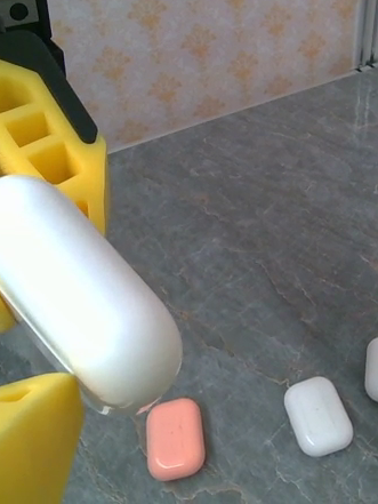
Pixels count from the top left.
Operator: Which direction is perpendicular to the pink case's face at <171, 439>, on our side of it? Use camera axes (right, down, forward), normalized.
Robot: x=-0.19, y=-0.64, z=-0.74
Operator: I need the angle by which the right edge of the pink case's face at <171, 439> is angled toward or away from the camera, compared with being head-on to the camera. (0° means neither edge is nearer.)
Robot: 14° toward the camera
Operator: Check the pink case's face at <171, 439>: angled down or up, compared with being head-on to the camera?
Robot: up
